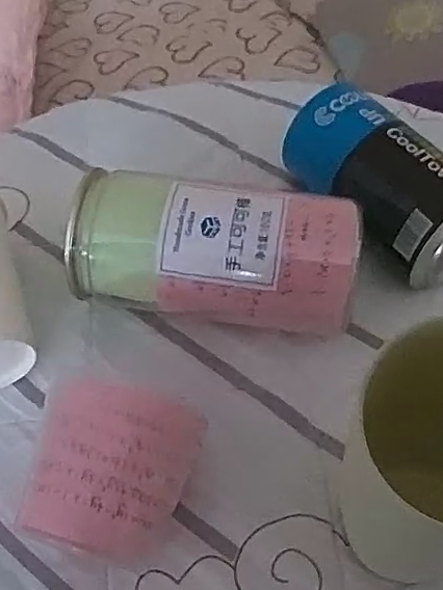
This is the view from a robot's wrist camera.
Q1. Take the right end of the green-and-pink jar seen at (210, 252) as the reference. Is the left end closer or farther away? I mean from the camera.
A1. Farther away.

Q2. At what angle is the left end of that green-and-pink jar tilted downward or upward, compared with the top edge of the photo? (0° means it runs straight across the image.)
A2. Upward by 10 deg.

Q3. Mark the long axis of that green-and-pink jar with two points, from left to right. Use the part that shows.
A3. (63, 227) and (356, 277)

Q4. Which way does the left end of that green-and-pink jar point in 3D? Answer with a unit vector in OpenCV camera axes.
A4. x=-0.98, y=-0.18, z=0.12

